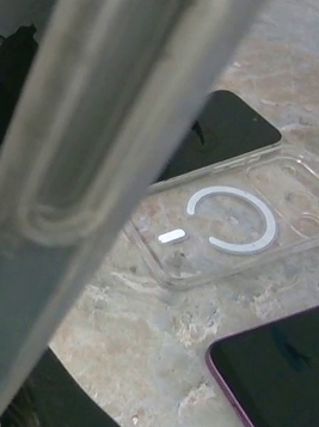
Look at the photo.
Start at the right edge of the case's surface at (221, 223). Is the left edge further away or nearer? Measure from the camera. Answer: nearer
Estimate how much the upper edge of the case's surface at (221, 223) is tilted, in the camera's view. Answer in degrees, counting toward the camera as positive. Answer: -36
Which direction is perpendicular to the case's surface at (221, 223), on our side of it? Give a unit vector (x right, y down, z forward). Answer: (0.21, -0.57, -0.79)
